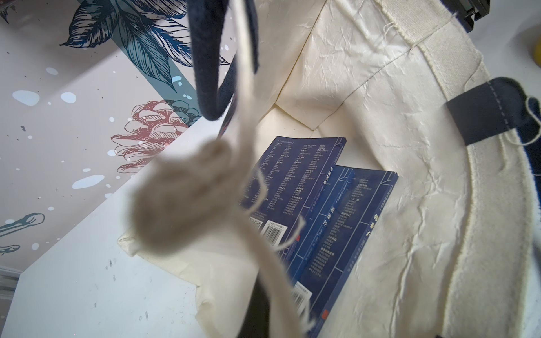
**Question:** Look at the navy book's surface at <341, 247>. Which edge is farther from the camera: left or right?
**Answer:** Left

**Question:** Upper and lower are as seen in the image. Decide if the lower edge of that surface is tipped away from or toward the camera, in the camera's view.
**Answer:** Toward

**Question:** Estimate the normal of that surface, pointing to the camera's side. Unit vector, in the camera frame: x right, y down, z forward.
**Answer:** (-0.52, -0.72, -0.46)

